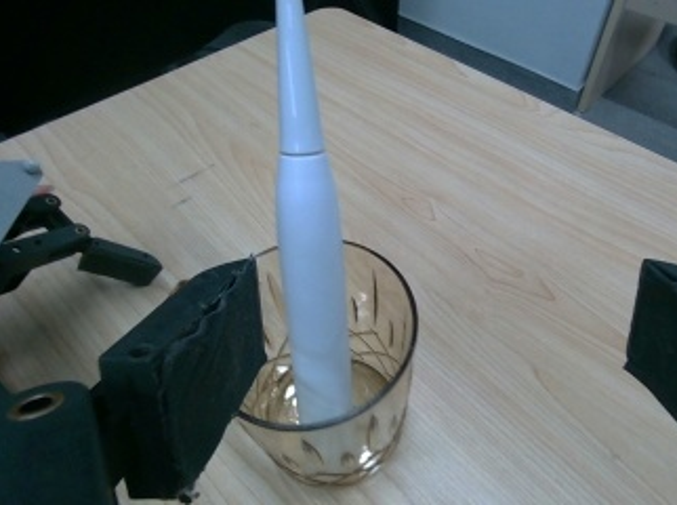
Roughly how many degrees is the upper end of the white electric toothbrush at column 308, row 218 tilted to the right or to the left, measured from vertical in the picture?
Left by 5°
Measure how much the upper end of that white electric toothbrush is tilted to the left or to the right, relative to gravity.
Right by 8°
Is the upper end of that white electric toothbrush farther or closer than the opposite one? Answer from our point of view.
Closer
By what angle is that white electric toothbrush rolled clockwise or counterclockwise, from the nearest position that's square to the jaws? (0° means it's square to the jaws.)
CCW by 1°
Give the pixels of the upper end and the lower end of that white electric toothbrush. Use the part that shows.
column 289, row 0 and column 326, row 421
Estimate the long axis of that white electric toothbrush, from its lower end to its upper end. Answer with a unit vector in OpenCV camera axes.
(-0.06, -0.94, -0.33)
